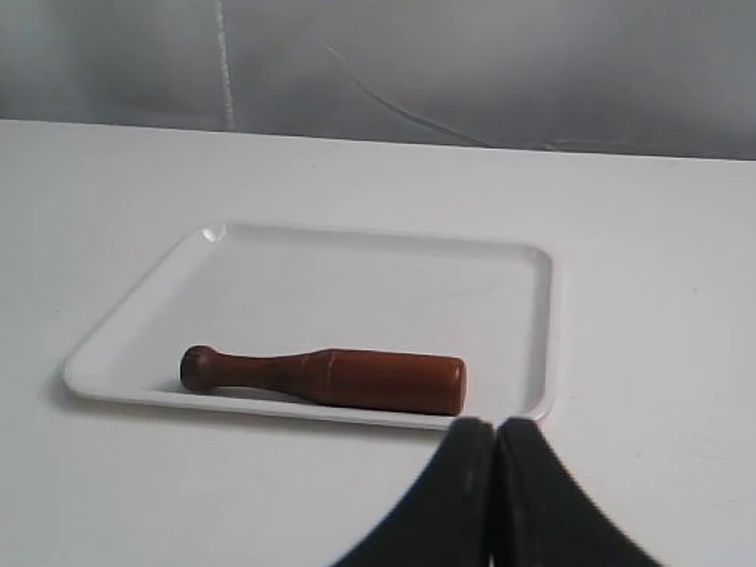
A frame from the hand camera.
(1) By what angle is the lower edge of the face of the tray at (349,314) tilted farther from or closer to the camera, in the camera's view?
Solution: closer to the camera by 55°
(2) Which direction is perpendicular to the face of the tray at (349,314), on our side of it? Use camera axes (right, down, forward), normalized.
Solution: x=-0.04, y=-0.84, z=-0.54
